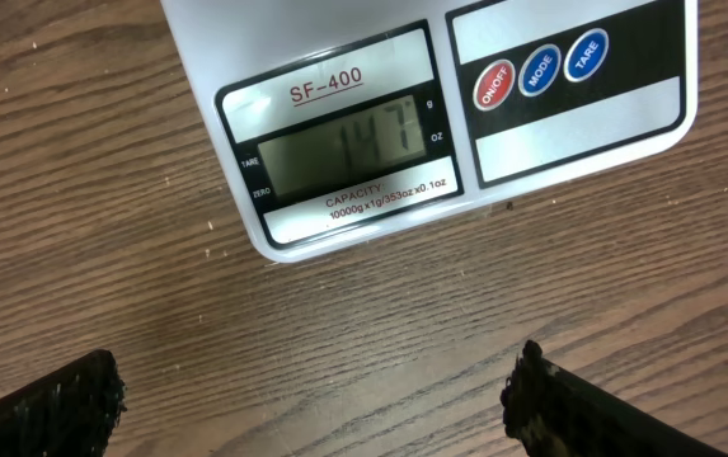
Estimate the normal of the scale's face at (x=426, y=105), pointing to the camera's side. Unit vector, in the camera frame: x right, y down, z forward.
x=0.11, y=0.32, z=-0.94
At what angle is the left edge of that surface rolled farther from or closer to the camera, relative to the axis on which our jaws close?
closer to the camera by 1 degree
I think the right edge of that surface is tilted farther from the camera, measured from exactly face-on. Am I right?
yes
